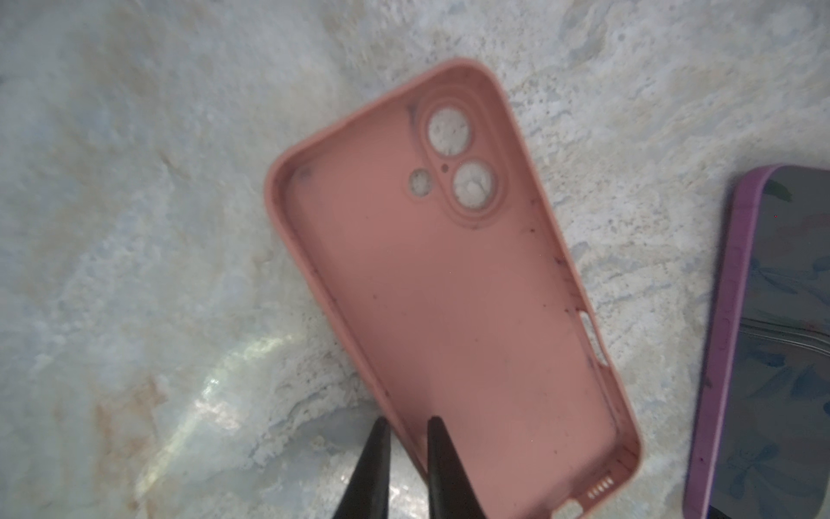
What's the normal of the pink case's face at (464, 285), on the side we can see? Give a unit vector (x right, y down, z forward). [0.19, 0.08, -0.98]
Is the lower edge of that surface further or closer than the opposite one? further
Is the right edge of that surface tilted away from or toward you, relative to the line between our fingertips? away
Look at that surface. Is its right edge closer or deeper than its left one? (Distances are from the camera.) deeper
